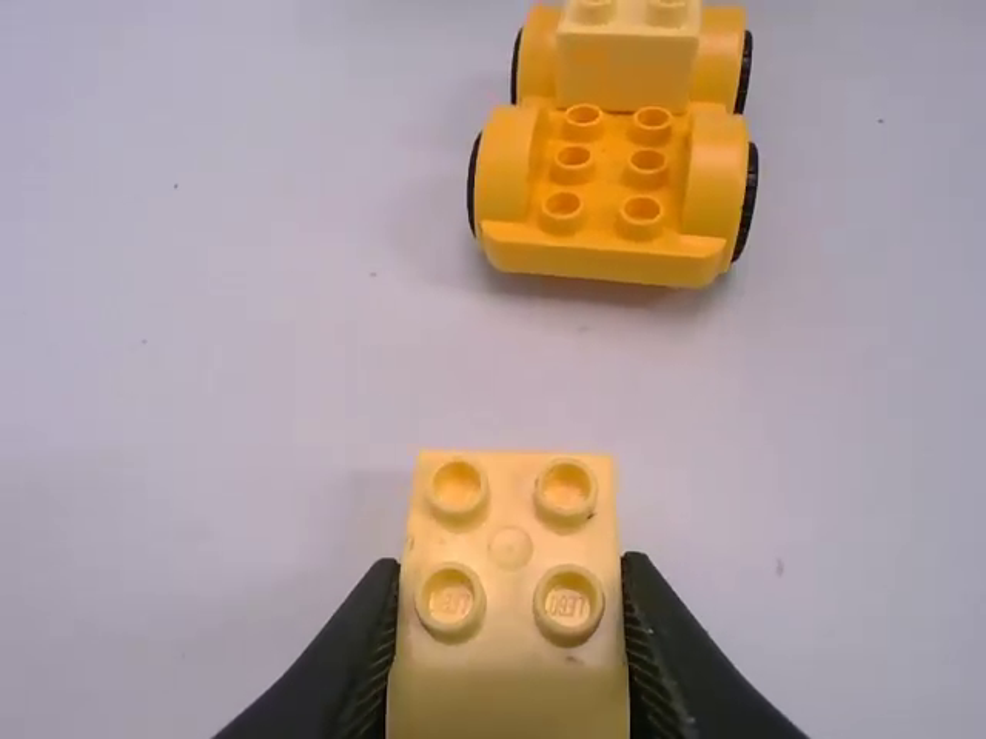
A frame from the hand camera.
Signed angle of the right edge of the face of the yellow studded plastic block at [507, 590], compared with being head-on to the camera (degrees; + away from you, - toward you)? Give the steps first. Normal (right, down, forward): [-0.05, -0.51, -0.86]
Result: -2
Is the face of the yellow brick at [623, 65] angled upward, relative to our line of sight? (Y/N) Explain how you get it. Normal (right, down, forward): [-0.24, 0.72, -0.65]
Result: N
